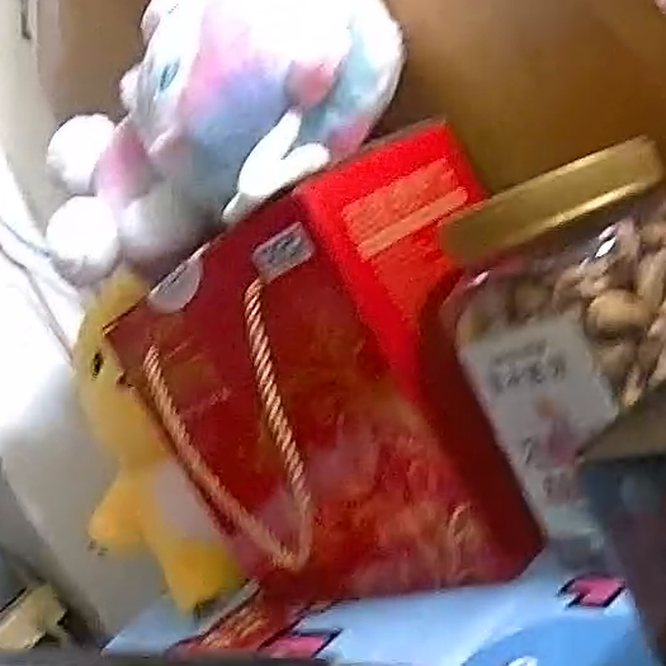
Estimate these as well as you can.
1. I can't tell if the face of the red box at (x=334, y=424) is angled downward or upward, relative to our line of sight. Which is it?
down
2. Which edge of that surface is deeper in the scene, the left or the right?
left
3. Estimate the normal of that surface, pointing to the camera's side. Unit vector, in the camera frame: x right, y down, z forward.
x=-0.64, y=0.40, z=-0.66
